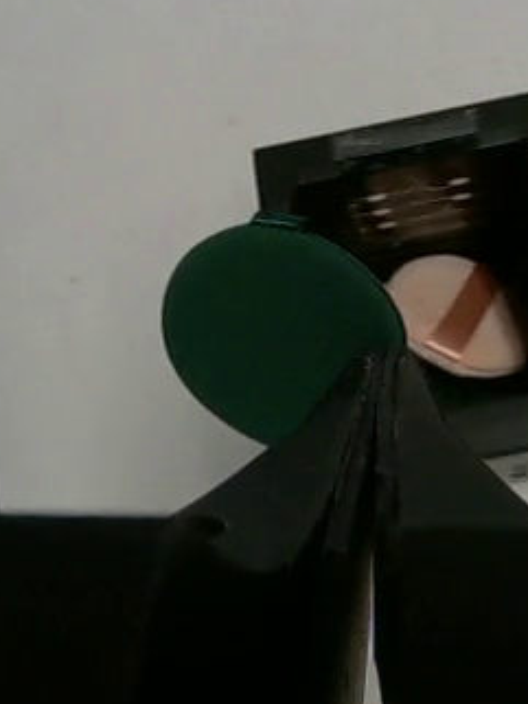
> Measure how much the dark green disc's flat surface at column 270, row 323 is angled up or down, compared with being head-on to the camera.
down by 21 degrees
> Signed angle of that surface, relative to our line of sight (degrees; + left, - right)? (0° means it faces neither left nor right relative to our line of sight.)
29
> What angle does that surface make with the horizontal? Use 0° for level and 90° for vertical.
35 degrees
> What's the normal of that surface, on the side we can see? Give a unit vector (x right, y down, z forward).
(-0.46, 0.35, -0.81)
